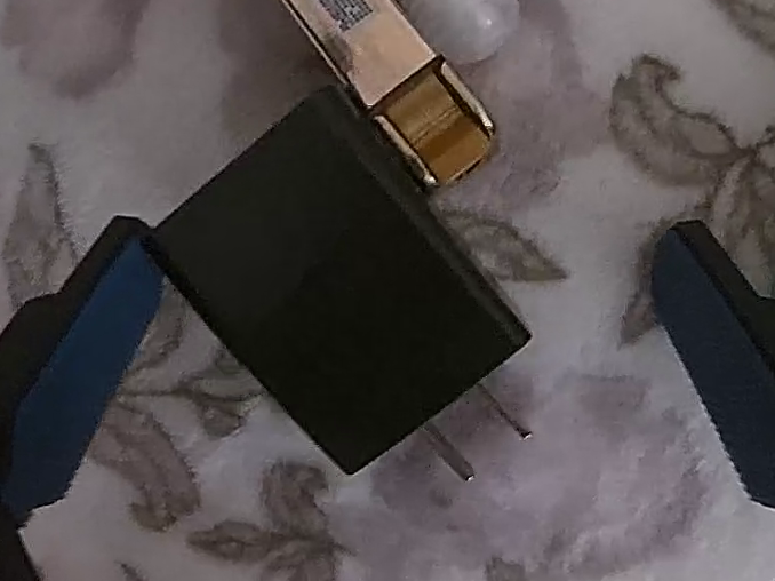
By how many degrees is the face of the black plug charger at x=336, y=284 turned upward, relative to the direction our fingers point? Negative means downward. 26
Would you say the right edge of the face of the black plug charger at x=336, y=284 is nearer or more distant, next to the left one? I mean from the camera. nearer
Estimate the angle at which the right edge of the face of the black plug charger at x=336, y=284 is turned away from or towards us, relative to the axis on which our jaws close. 4 degrees towards us
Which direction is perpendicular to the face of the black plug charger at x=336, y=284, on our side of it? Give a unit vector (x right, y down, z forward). (-0.09, 0.18, -0.98)
